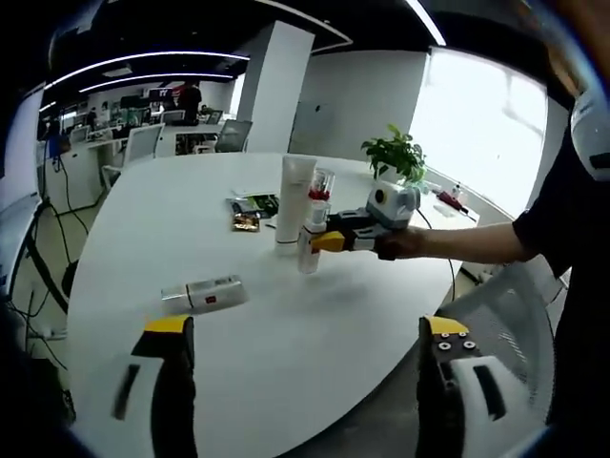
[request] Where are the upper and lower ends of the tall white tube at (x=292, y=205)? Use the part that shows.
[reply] (x=300, y=156) and (x=285, y=254)
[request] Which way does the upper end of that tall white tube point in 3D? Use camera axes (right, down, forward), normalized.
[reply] x=0.17, y=-0.86, z=-0.48
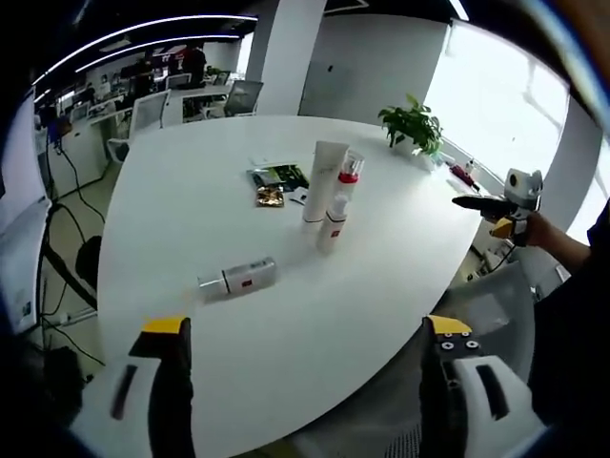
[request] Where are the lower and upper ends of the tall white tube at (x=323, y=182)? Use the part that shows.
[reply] (x=311, y=224) and (x=334, y=140)
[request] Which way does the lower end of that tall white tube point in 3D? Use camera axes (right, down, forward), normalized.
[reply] x=-0.18, y=0.73, z=0.66
